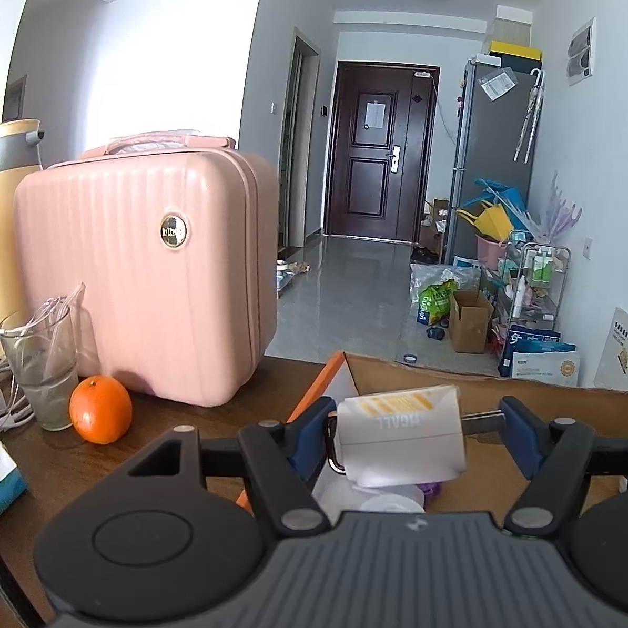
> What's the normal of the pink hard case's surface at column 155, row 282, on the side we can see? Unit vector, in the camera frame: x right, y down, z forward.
[-0.20, 0.40, -0.89]
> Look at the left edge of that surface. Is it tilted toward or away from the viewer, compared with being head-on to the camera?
Away from the viewer.
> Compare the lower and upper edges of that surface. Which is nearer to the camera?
The upper edge.
